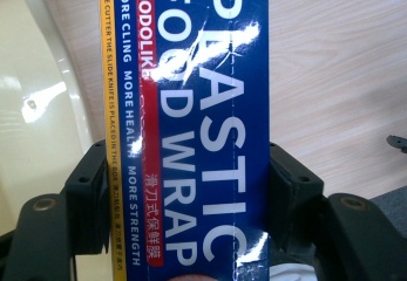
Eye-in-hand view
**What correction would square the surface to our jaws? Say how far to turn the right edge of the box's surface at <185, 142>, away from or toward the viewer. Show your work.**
Normal (right, down, forward): (0.22, 0.06, -0.97)
Line between the fingertips: (0.98, 0.00, 0.17)
Result: Turn it toward the viewer by 2°.

